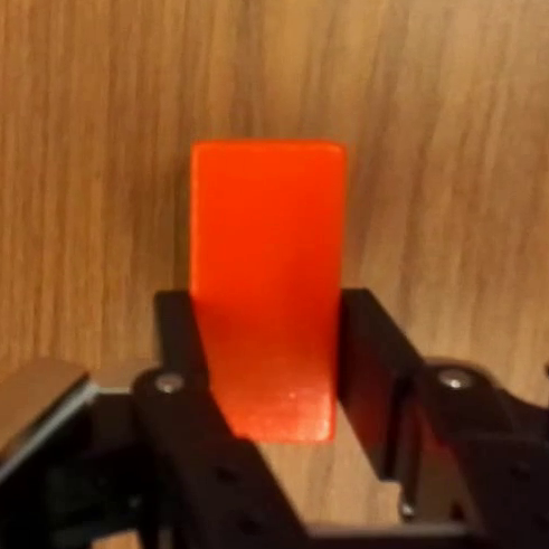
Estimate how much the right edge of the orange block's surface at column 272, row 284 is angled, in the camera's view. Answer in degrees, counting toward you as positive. -7
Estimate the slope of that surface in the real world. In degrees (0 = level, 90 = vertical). 6°
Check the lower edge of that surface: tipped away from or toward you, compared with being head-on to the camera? away from me
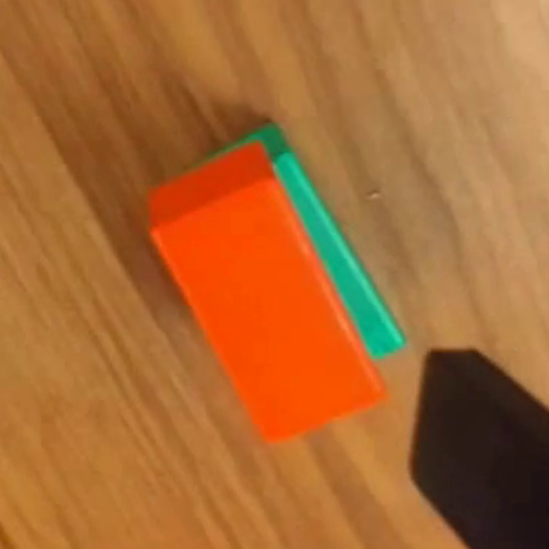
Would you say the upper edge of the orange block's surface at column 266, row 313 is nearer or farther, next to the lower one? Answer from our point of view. nearer
